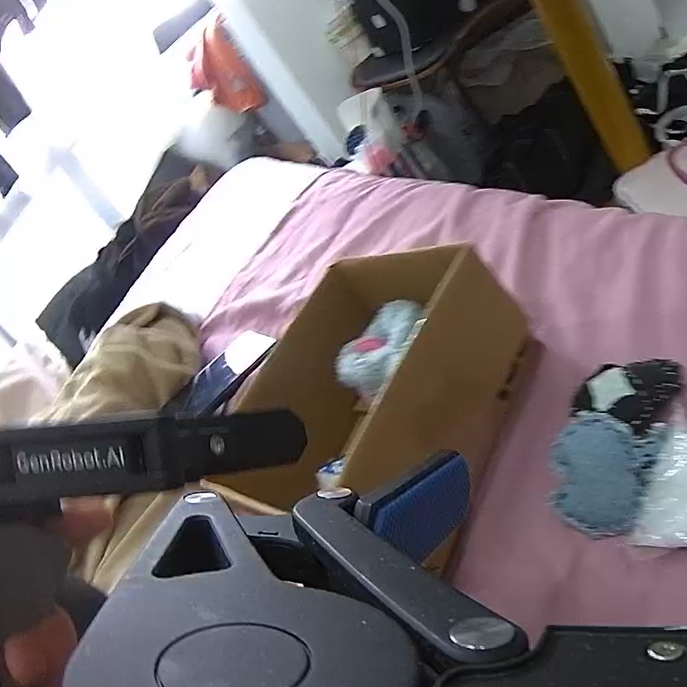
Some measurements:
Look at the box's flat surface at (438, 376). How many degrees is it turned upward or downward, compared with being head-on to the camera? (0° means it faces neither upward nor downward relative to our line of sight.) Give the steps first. Normal (right, down, forward): x=0.53, y=-0.07, z=-0.84
Result: 3° up.
